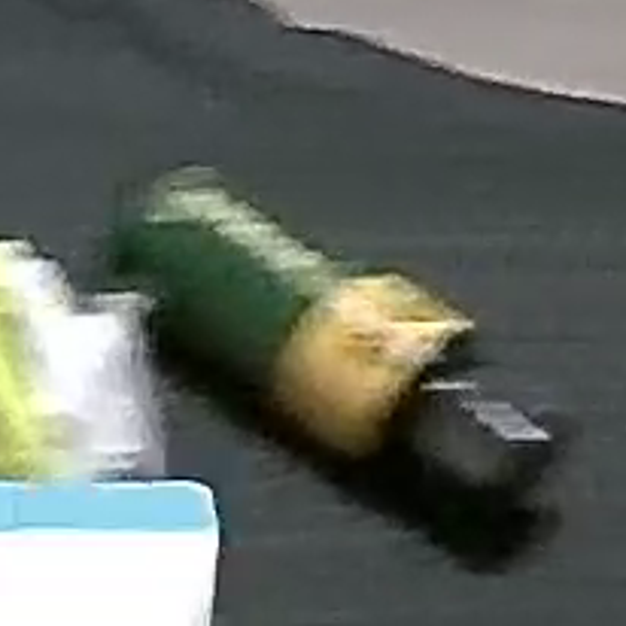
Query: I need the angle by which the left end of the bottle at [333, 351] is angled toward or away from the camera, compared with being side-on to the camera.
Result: 20 deg away from the camera
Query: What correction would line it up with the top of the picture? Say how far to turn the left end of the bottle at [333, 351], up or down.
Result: Turn it 35 deg down
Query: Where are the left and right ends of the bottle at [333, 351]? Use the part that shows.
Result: [120, 207] and [544, 499]
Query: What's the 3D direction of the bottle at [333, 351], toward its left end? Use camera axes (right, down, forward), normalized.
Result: [-0.77, -0.53, 0.36]
